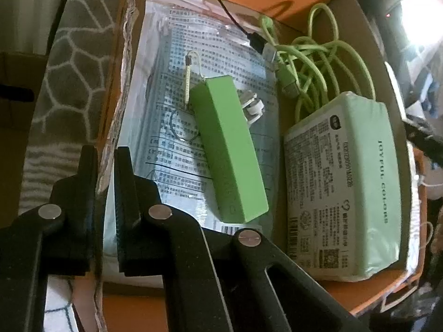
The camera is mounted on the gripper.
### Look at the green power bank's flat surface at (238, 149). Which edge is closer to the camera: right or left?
Left

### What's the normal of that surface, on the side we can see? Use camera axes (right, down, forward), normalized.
(0.52, -0.12, -0.84)

